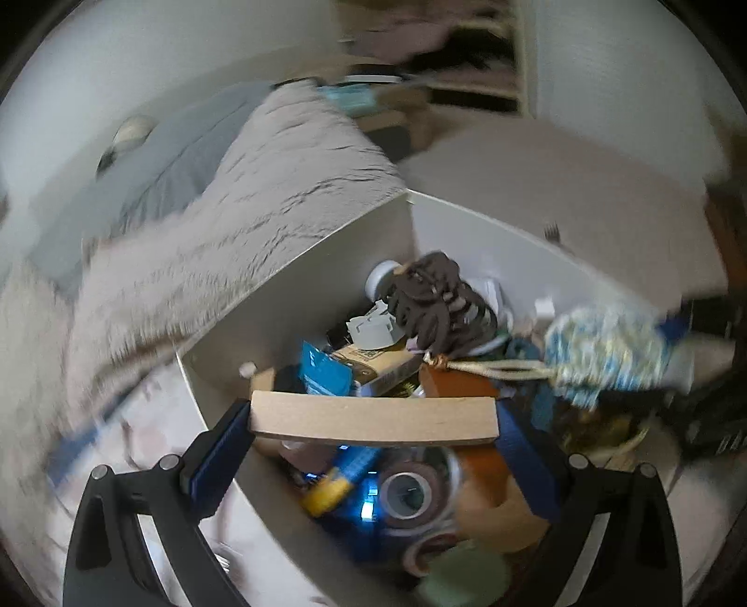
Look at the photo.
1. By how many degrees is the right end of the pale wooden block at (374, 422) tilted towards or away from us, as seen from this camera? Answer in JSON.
{"direction": "towards", "degrees": 1}
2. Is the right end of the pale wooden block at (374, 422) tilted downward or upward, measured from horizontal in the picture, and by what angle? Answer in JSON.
{"direction": "down", "degrees": 2}
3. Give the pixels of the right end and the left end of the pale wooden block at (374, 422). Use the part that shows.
(498, 420) and (250, 411)
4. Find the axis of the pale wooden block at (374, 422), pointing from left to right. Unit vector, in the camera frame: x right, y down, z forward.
(1.00, 0.02, -0.03)
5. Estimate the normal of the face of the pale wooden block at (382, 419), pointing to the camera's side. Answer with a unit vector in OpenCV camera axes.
(-0.01, -0.56, -0.83)
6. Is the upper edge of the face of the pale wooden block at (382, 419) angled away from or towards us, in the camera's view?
away
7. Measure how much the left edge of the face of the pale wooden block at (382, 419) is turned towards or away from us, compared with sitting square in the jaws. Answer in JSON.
{"direction": "away", "degrees": 2}
